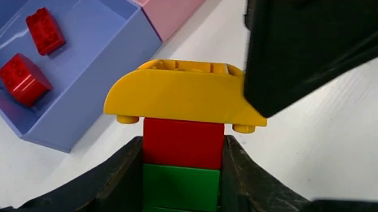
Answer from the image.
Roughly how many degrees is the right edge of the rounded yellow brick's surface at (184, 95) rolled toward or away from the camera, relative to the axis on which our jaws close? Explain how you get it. Normal (right, down, forward): x=-0.09, y=0.24, z=-0.97
Line between the fingertips: x=1.00, y=0.00, z=-0.01
Result: 4° toward the camera
